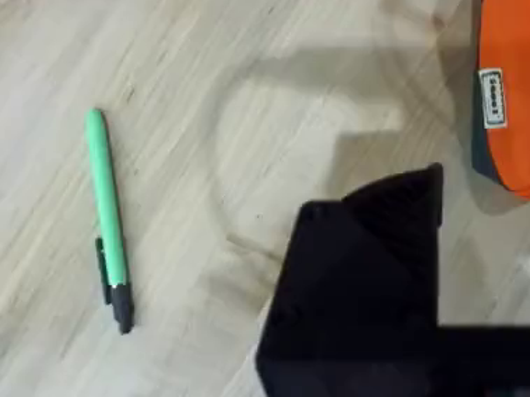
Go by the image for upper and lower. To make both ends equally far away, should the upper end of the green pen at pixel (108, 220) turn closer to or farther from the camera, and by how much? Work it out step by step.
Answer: Ends: upper (94, 109); lower (123, 333)
Axis, lower to upper (right, down, forward): [-0.12, -0.99, -0.09]
Result: Turn it 6 deg farther from the camera
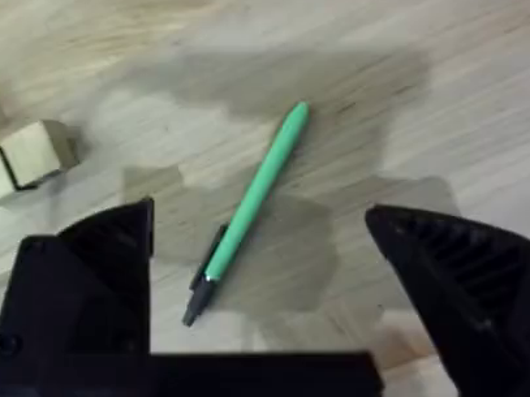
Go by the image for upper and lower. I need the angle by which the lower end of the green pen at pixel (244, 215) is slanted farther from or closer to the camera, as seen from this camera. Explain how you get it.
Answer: Ends: lower (183, 323); upper (306, 103)
Axis, upper to lower (right, down, forward): [-0.48, 0.88, 0.04]
Result: 6 deg farther
